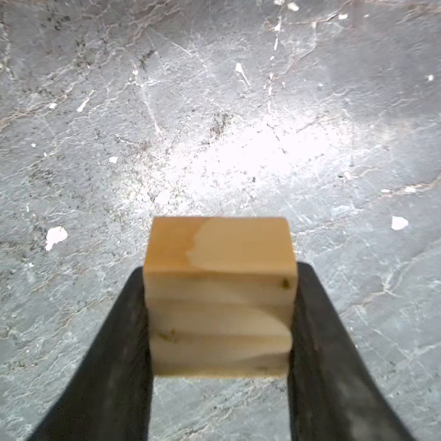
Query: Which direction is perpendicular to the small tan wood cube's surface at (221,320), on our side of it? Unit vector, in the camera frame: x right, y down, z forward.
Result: [-0.04, 0.56, -0.83]
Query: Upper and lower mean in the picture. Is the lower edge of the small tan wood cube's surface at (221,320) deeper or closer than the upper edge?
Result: deeper
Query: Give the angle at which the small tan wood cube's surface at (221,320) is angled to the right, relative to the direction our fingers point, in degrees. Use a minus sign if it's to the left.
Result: -3
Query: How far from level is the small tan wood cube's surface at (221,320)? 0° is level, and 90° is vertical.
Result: 6 deg
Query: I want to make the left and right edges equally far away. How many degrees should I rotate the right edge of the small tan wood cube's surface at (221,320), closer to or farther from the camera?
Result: turn it 3 deg farther from the camera
